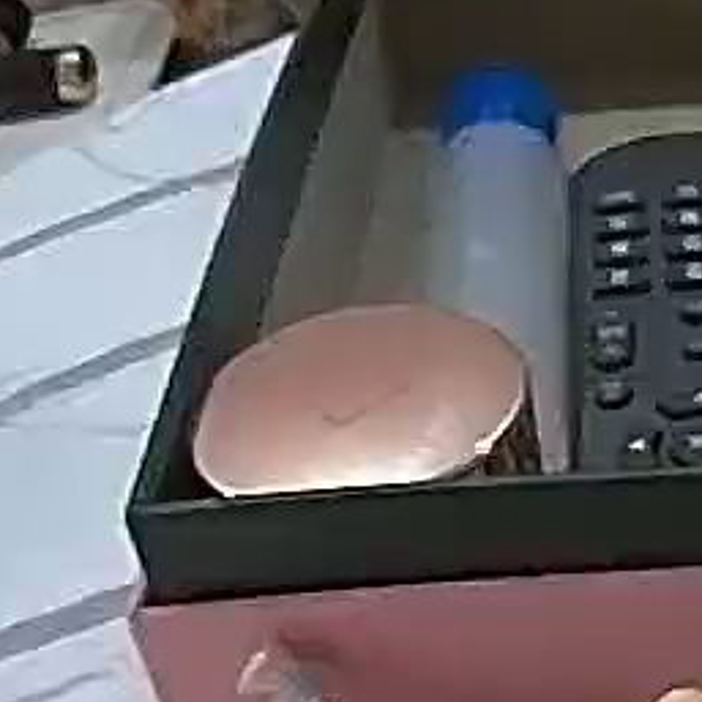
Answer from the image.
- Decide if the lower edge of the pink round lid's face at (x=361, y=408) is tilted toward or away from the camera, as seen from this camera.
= toward
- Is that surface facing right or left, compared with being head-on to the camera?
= left
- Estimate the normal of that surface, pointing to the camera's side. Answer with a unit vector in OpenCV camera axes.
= x=-0.20, y=-0.81, z=-0.55
